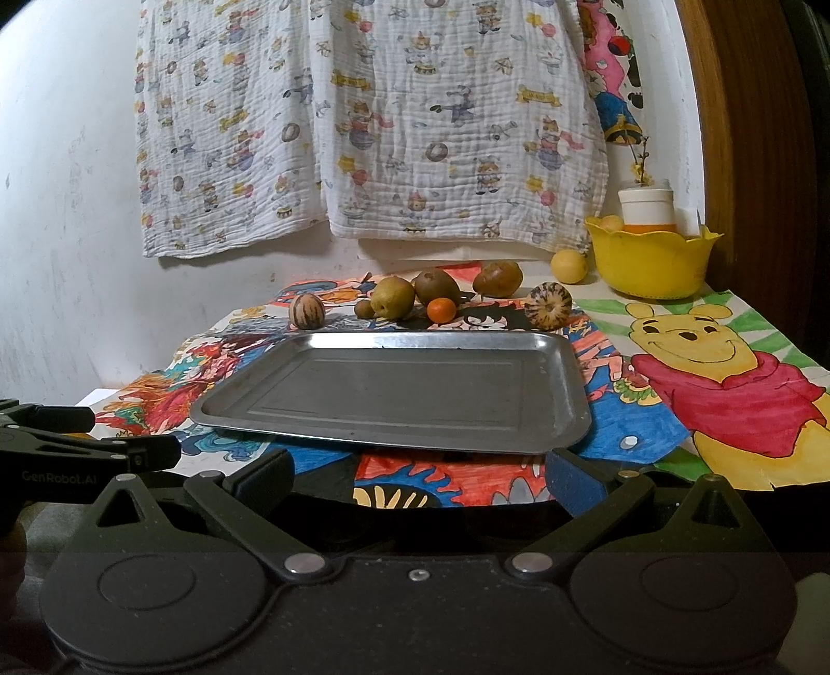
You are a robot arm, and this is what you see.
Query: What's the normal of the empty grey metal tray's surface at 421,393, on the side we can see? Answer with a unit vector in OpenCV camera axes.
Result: (-0.11, -0.93, -0.35)
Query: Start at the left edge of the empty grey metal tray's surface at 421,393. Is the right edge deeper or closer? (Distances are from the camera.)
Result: closer
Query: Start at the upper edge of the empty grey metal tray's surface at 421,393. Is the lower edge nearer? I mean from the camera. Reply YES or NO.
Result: YES
